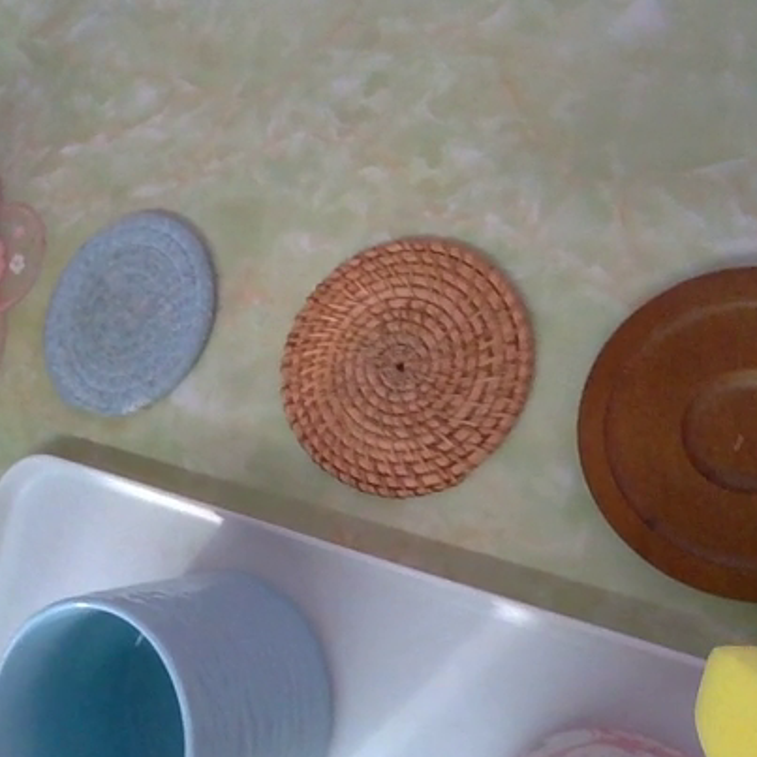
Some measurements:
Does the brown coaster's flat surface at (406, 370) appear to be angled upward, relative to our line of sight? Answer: Yes
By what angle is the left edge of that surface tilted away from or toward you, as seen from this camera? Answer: 20 deg away
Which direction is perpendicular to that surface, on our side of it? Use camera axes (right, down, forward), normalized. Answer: (-0.37, -0.21, -0.90)
